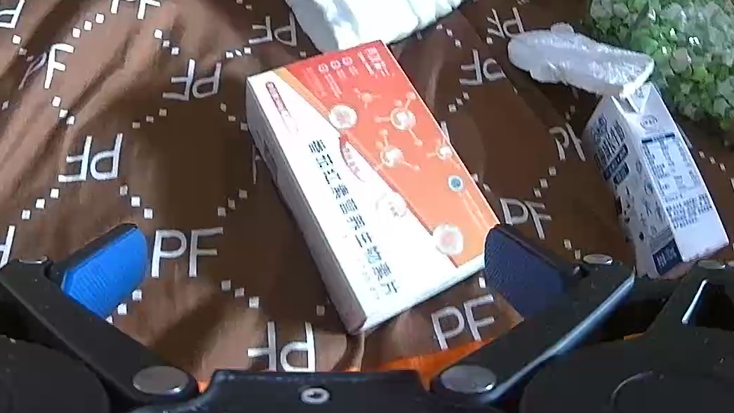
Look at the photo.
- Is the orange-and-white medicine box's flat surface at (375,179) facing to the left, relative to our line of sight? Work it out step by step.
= Normal (right, down, forward): (0.19, -0.37, -0.91)
Result: no
